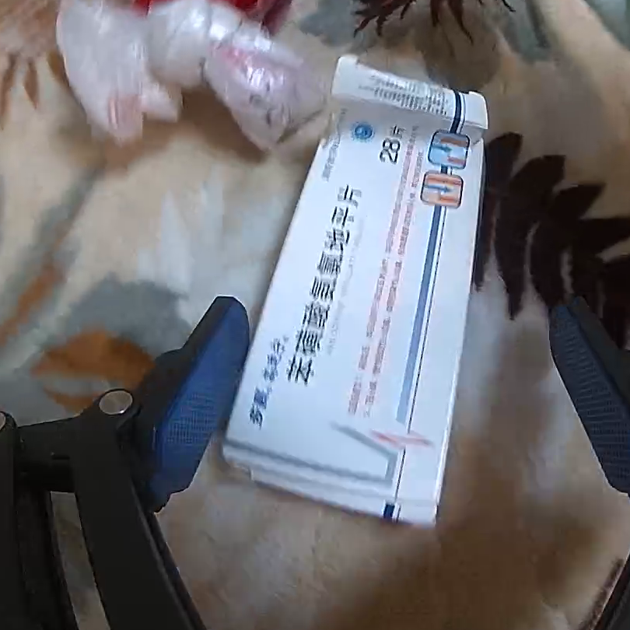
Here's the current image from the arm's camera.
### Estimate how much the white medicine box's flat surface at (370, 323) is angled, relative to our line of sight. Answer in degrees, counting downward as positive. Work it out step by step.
Normal (right, down, forward): [-0.09, -0.31, -0.95]
Result: -17

